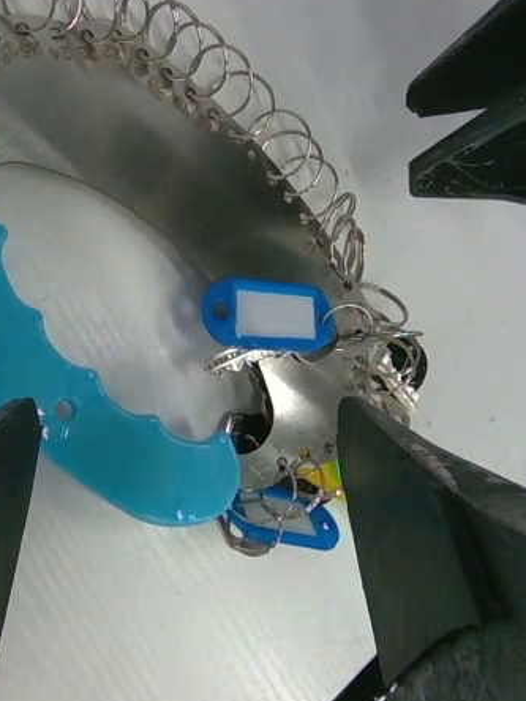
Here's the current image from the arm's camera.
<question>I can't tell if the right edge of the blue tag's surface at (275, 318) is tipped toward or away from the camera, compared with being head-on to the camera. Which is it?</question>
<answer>away from the camera</answer>
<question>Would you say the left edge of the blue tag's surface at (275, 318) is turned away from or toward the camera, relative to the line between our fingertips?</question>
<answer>toward the camera</answer>
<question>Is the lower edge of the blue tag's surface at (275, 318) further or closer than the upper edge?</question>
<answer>closer</answer>
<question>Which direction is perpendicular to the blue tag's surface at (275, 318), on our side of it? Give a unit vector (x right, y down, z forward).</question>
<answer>[0.53, -0.15, -0.83]</answer>
